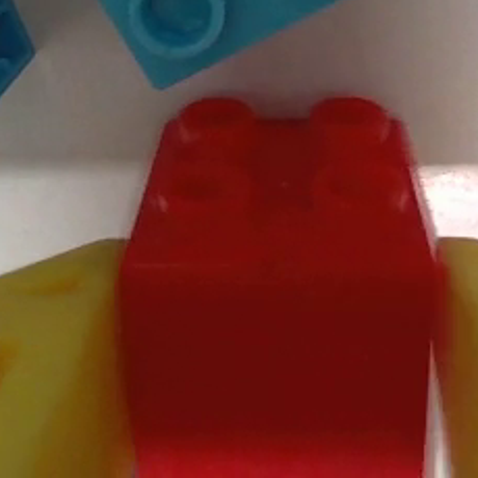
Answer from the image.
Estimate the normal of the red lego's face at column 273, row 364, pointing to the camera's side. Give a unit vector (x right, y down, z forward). [-0.05, 0.54, -0.84]
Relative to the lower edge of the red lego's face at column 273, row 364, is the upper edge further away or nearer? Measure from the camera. Nearer.
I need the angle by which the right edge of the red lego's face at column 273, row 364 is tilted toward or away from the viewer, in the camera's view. 1 deg toward.
